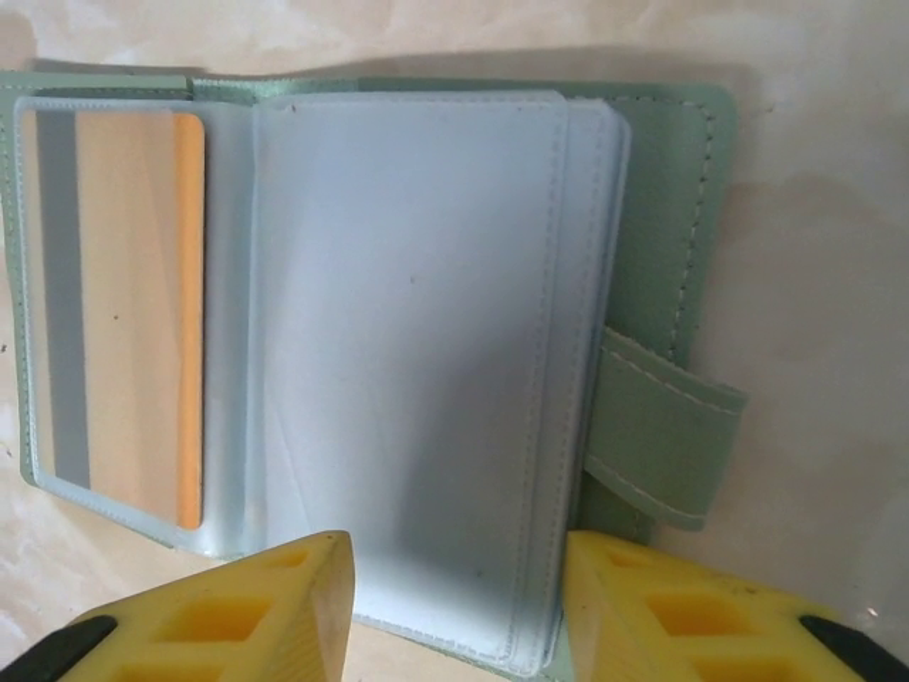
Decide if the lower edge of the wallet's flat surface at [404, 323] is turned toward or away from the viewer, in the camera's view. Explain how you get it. Normal (right, down, forward): [-0.37, 0.16, -0.92]
Result: away
